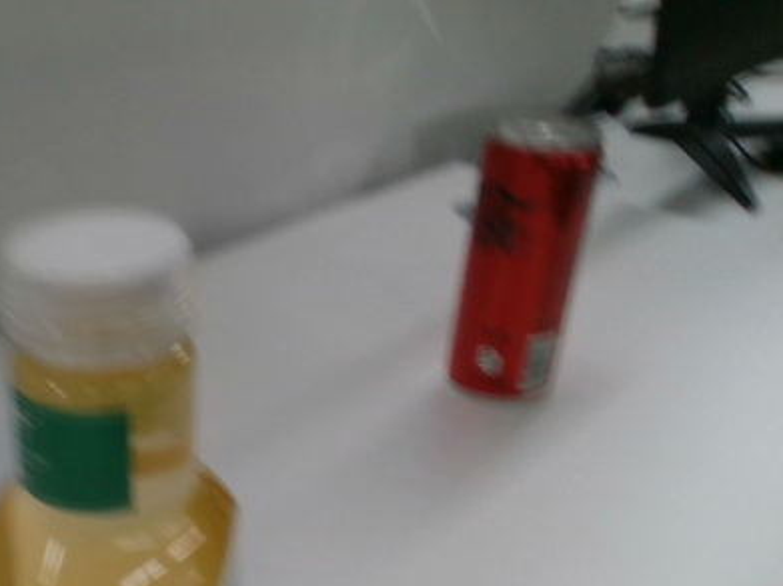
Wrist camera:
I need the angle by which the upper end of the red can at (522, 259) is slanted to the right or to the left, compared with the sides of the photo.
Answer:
right by 13 deg
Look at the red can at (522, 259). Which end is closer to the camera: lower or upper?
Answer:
upper
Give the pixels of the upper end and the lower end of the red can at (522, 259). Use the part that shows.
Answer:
(554, 115) and (491, 395)
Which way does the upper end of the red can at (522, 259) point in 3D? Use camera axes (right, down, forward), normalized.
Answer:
[0.12, -0.91, -0.40]
